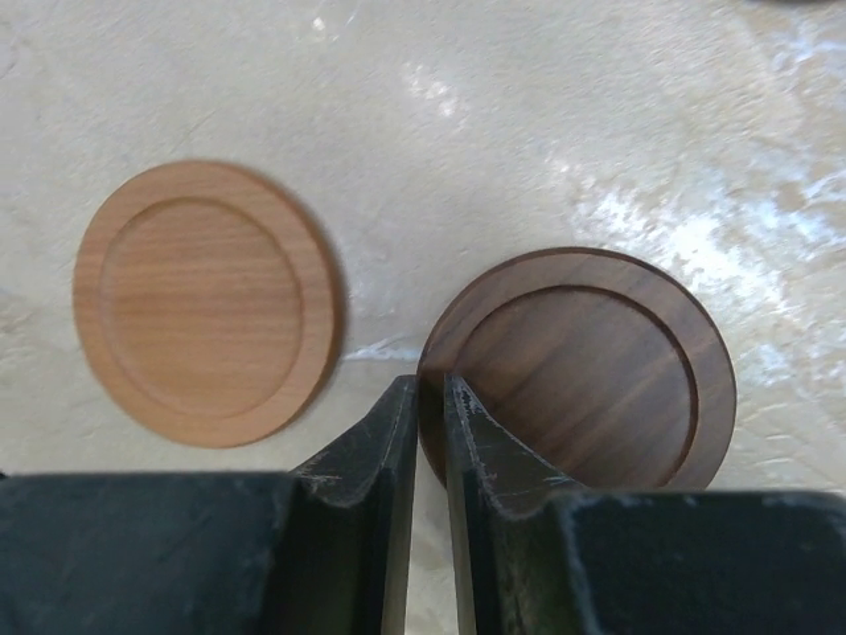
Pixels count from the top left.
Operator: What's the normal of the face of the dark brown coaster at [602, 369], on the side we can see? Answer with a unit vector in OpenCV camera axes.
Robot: x=-0.26, y=0.21, z=-0.94
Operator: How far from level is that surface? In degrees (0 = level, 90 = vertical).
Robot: 7 degrees
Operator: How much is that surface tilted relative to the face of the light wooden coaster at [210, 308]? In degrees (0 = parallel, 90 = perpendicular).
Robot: 7 degrees
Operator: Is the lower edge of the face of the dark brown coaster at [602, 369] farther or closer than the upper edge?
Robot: farther
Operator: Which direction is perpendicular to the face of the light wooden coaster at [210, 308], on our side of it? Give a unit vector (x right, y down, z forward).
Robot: x=-0.18, y=0.13, z=-0.98
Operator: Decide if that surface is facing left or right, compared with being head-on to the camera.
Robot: left
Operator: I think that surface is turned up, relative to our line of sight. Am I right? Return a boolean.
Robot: false
